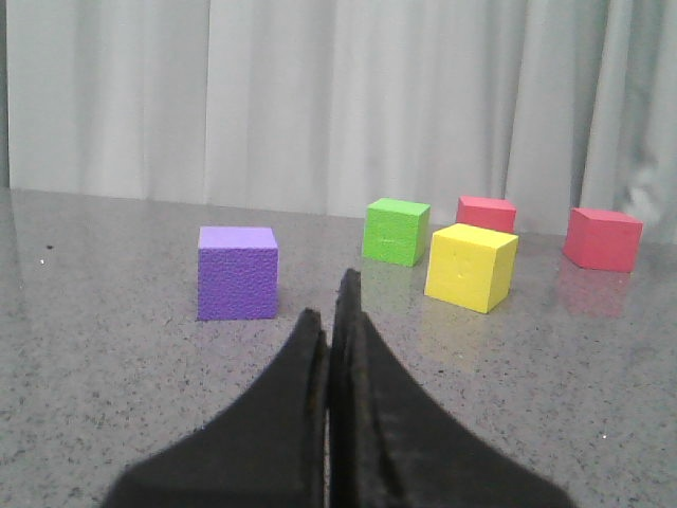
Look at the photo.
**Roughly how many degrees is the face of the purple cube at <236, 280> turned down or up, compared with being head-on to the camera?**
21° down

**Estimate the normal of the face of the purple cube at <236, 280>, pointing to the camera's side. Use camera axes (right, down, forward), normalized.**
(0.23, 0.31, -0.92)

